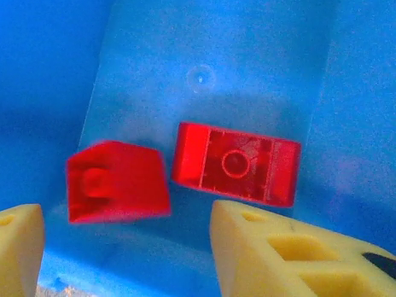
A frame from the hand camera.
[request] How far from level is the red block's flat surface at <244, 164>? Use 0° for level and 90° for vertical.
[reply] 2°
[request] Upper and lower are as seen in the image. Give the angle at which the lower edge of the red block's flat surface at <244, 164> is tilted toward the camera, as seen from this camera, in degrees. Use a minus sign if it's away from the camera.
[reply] -3
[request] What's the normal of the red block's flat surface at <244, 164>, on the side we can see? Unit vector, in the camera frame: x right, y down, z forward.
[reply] (-0.03, 0.02, -1.00)
